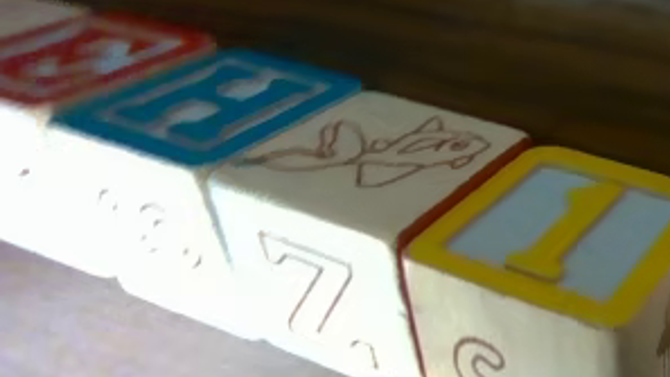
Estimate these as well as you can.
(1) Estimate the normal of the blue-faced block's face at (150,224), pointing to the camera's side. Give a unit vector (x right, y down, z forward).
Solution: [-0.69, 0.46, -0.56]
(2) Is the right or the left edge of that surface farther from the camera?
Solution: the left edge
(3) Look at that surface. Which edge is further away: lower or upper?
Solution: the lower edge
